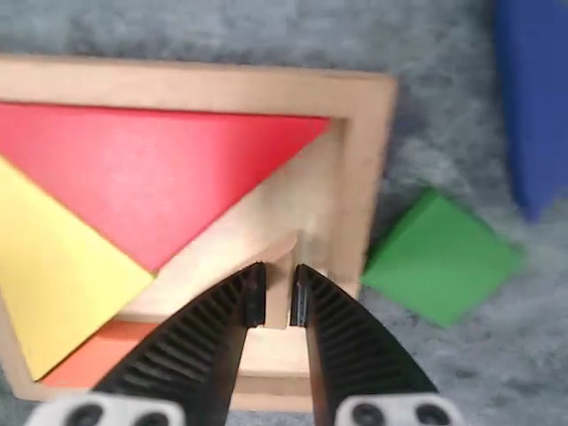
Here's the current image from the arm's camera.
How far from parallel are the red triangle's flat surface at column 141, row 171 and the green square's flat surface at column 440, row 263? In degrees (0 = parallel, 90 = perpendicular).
2°
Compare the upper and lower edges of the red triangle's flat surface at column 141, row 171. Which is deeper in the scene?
lower
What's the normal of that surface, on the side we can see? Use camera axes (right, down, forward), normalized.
x=-0.02, y=0.47, z=-0.88
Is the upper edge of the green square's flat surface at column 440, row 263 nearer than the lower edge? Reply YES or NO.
YES
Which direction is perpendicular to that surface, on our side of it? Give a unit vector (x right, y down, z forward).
x=-0.04, y=0.47, z=-0.88
